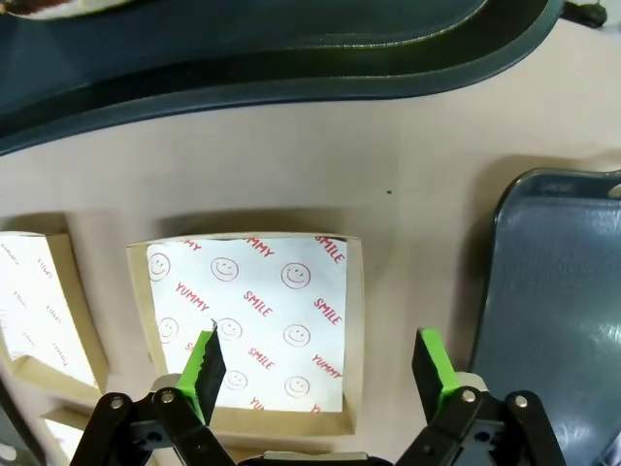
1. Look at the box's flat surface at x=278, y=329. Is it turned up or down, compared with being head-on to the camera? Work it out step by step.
Normal (right, down, forward): x=-0.06, y=0.29, z=-0.96
Result: Down.
